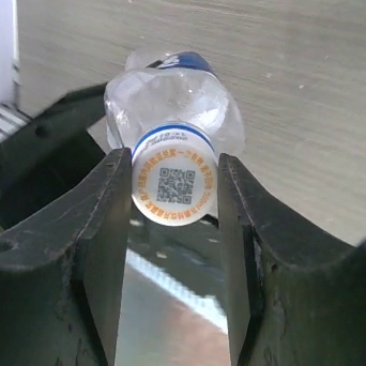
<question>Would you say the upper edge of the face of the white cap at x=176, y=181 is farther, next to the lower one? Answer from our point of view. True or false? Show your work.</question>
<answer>Normal (right, down, forward): [0.04, 0.30, -0.95]
Result: False.</answer>
